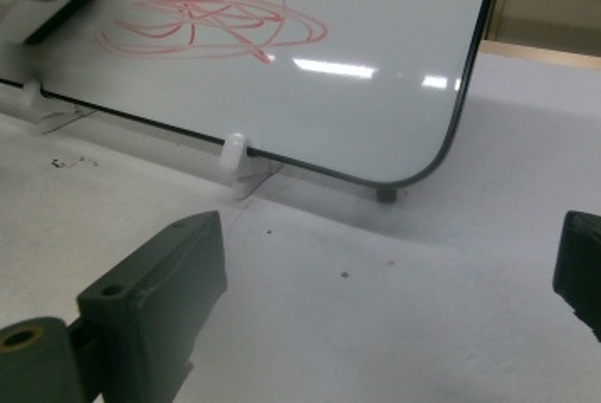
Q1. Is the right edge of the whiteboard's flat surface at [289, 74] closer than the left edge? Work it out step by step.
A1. Normal (right, down, forward): (-0.46, -0.01, -0.89)
Result: Yes

